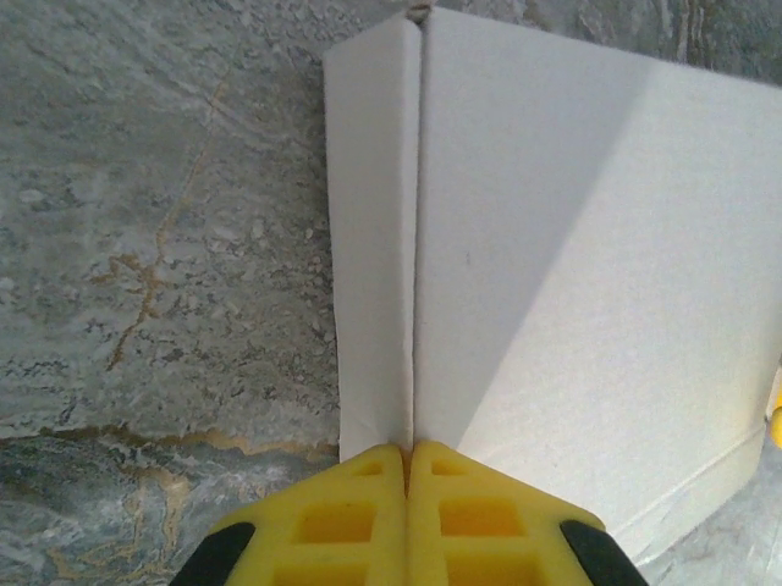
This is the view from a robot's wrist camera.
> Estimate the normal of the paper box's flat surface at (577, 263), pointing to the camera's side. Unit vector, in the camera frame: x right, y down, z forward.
x=0.56, y=0.27, z=-0.78
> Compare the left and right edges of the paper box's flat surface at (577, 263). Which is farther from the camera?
Right.
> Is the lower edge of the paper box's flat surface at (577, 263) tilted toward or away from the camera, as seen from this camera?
Away.
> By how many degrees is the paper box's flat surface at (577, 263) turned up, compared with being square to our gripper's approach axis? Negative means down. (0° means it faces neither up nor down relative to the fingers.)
6
